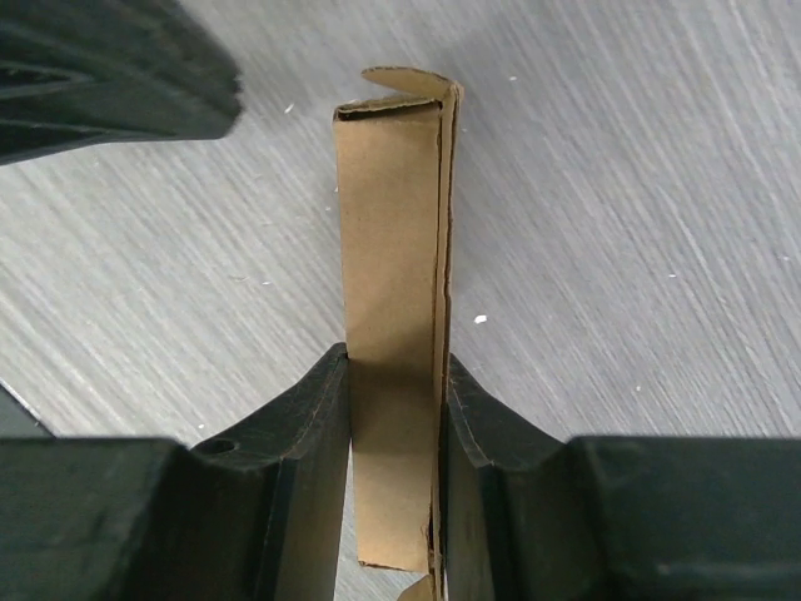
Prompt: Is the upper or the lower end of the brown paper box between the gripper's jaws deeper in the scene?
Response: lower

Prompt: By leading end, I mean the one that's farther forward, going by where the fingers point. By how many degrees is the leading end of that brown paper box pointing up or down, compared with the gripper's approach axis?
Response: up by 61 degrees

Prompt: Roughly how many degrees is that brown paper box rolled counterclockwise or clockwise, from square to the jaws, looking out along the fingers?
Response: 0 degrees

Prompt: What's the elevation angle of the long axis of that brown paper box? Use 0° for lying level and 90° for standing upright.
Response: 4 degrees

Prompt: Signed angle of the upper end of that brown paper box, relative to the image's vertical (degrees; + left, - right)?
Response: 0

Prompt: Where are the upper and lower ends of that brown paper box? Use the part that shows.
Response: (394,68) and (391,589)

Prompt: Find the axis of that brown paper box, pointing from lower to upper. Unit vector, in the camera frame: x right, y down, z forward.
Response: [0.01, -0.93, -0.36]

